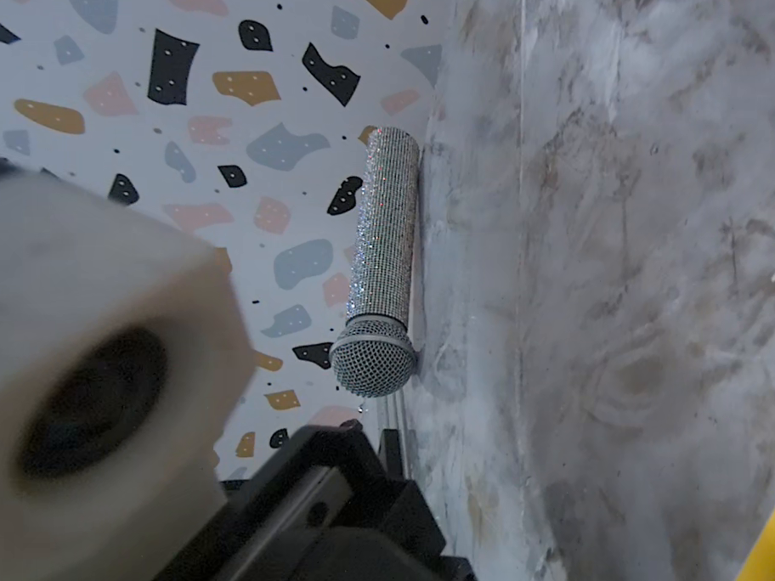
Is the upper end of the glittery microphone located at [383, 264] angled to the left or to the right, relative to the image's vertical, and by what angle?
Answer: 6 degrees to the right
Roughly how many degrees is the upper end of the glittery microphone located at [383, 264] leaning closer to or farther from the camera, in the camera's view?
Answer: 40 degrees farther from the camera
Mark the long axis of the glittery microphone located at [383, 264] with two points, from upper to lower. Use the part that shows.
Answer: [397, 129] and [369, 397]
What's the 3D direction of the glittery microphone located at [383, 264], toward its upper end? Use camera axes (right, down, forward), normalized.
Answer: [0.09, -0.79, 0.60]
